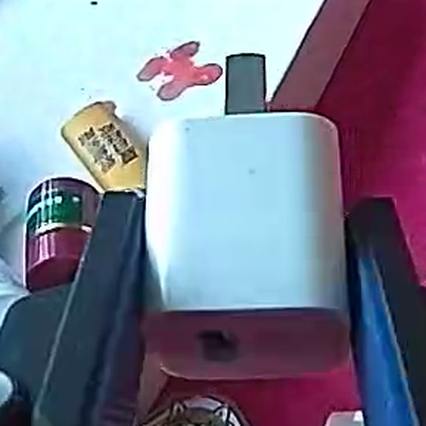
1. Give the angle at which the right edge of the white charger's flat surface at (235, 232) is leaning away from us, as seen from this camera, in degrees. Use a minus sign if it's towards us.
-12
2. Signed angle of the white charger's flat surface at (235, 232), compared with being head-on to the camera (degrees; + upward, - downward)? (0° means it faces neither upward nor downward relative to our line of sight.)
29
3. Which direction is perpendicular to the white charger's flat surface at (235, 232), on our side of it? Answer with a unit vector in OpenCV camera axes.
(-0.20, -0.49, -0.85)
